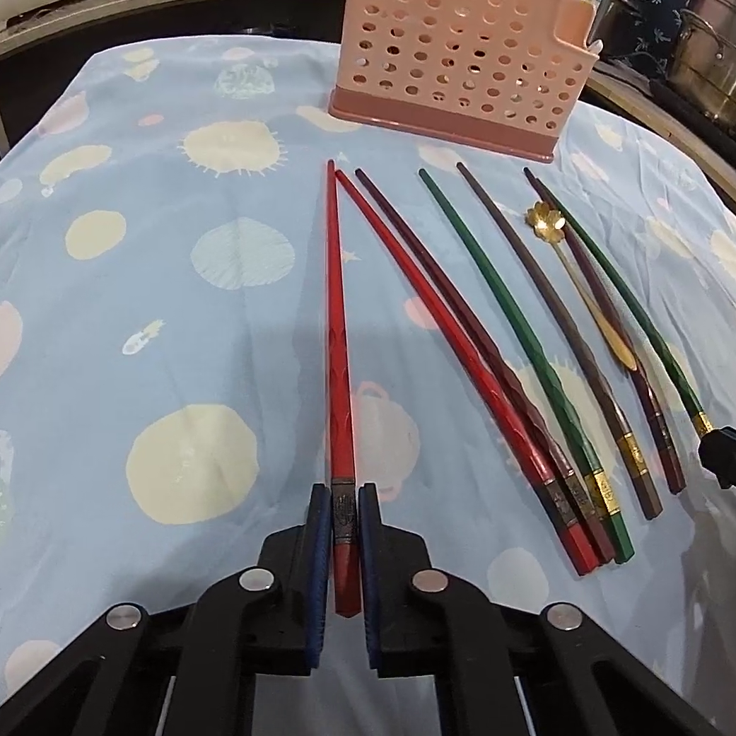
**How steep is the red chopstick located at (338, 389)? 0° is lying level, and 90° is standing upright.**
6 deg.

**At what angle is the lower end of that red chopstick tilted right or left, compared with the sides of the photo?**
Right by 2 deg.

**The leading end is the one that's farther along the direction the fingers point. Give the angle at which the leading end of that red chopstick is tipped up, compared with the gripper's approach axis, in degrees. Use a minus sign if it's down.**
38

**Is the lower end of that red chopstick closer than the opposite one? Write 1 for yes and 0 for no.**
1

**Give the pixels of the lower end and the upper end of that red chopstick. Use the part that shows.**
(348, 616) and (330, 160)

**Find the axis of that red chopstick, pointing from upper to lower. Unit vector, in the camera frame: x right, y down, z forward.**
(0.07, 0.78, -0.62)

